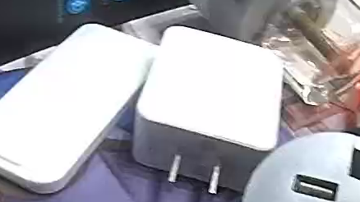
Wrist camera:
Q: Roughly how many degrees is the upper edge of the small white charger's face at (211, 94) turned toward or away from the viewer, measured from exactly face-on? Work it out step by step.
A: Normal (right, down, forward): x=0.15, y=-0.72, z=-0.68
Result: 48° away from the viewer
